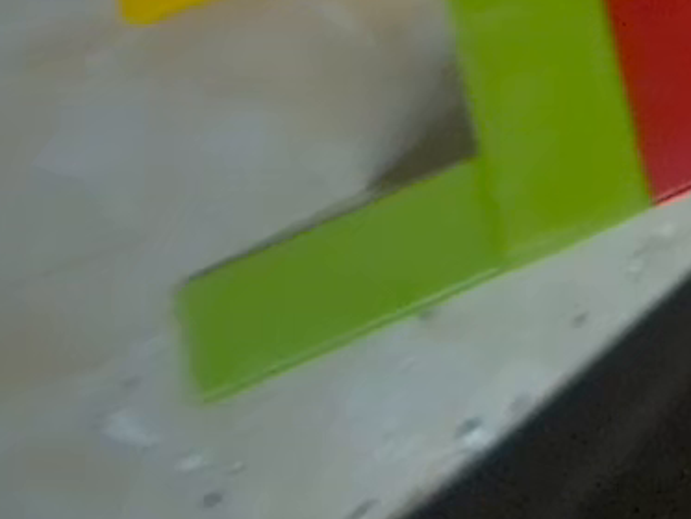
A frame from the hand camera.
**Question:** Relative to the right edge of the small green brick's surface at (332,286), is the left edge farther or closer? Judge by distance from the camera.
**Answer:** farther

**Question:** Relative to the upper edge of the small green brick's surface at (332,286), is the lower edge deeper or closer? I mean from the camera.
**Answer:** deeper

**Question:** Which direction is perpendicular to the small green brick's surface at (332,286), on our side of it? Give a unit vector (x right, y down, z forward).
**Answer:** x=-0.61, y=0.31, z=-0.73

